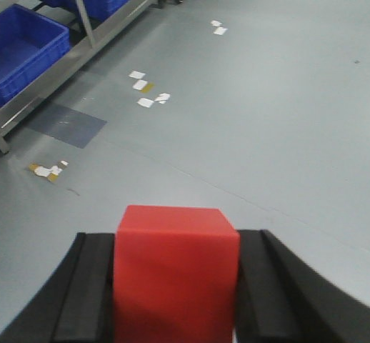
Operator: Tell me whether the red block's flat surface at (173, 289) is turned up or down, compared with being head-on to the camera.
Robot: down
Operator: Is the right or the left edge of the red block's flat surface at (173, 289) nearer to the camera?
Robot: left
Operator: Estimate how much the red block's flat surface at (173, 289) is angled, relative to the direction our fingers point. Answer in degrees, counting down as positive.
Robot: -11
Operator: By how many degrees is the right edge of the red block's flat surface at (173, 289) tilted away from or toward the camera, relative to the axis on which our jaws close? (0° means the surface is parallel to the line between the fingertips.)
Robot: 7 degrees away
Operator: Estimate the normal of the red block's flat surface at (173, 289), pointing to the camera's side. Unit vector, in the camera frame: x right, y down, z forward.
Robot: (0.17, 0.21, -0.96)
